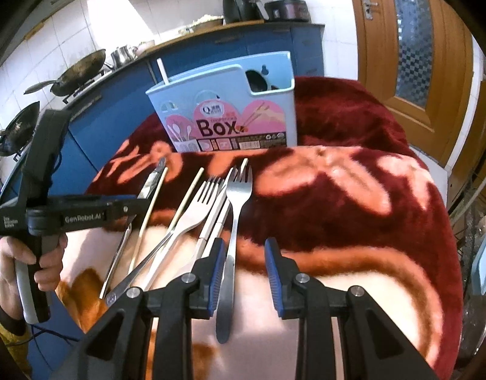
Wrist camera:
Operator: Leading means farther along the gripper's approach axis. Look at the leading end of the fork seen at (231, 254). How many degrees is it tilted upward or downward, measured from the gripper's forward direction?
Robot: 40° up
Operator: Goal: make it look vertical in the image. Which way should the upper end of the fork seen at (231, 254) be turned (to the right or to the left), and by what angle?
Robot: Turn it 6° left
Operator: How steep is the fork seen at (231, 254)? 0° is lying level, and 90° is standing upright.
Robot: 4°
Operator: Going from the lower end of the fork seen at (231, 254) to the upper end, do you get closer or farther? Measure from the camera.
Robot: Farther
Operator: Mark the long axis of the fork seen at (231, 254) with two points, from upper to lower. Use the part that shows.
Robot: (241, 164) and (222, 343)
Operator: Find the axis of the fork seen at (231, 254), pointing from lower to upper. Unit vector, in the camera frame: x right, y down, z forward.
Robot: x=0.08, y=-0.80, z=0.60
